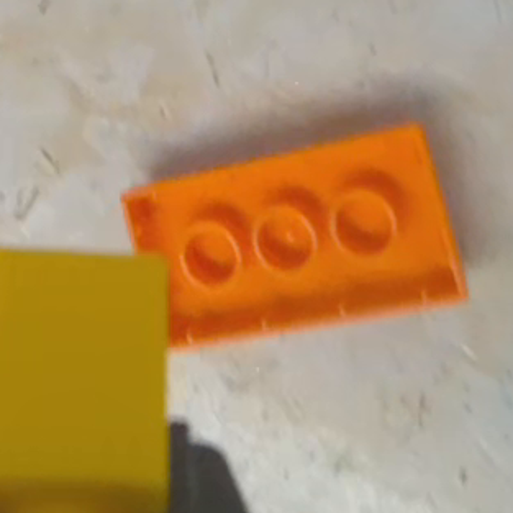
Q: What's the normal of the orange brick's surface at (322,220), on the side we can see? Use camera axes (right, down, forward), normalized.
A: (-0.25, 0.25, -0.94)
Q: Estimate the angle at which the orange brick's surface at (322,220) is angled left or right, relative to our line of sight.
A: left by 11°
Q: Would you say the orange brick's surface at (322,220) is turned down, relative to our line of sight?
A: yes
